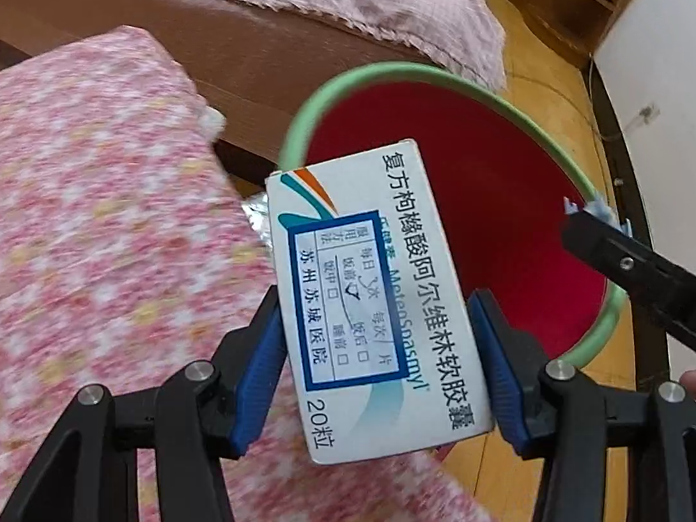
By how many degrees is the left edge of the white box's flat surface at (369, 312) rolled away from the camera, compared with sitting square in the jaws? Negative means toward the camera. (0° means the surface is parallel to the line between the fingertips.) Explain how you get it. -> Normal (right, down, forward): [-0.16, -0.26, -0.95]
Line between the fingertips: [1.00, 0.01, -0.08]
Result: 5
